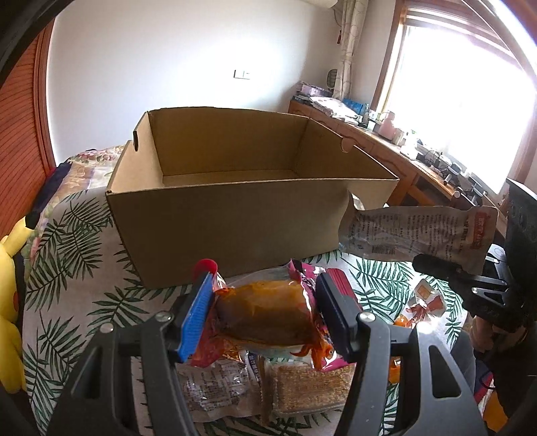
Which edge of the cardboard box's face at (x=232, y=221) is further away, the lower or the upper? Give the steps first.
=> Normal (right, down, forward): x=0.38, y=0.69, z=-0.62
Result: lower
